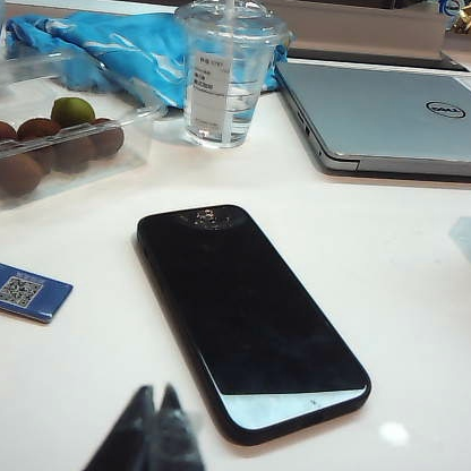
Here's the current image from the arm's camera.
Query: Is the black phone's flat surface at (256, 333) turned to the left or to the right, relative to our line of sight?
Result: to the right
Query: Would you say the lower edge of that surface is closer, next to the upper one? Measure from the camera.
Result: yep
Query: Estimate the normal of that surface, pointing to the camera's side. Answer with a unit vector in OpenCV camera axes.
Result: [0.15, -0.77, -0.62]
